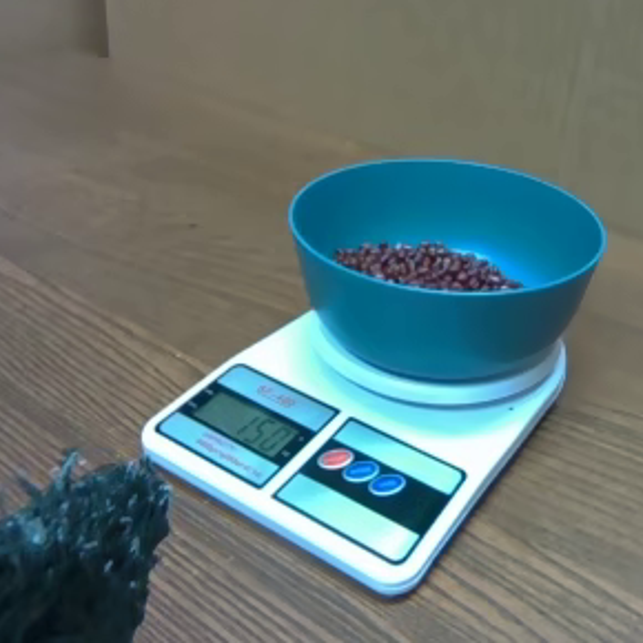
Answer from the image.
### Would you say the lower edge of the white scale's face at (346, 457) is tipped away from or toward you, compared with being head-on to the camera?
Toward

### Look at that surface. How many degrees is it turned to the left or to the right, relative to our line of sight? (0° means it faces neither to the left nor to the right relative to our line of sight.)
4° left

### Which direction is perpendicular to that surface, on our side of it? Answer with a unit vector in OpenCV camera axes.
x=-0.06, y=-0.80, z=-0.60

